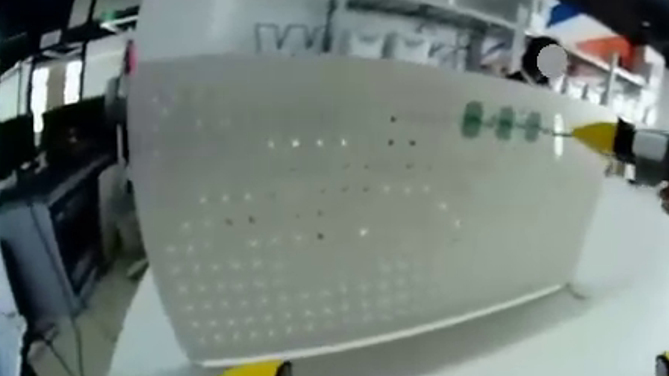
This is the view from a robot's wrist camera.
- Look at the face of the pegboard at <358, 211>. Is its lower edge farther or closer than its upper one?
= farther
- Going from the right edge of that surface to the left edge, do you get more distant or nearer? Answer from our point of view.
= nearer
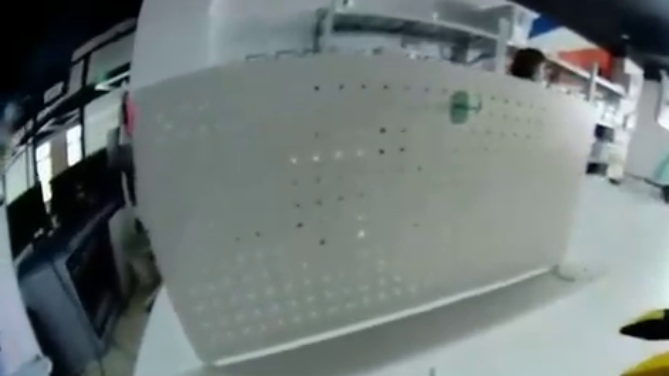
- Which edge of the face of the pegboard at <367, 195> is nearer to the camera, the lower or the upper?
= the upper edge
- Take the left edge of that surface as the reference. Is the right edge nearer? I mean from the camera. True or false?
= false
